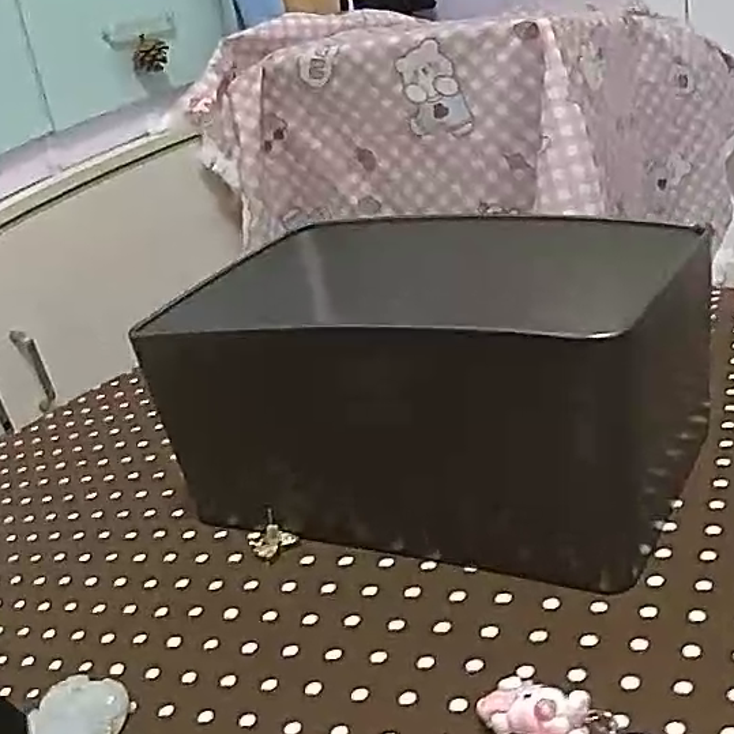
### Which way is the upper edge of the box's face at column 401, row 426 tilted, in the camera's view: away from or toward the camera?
Toward the camera.

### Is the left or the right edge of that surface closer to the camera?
The right edge.

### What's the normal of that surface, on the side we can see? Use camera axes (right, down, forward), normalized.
[-0.50, 0.43, -0.75]

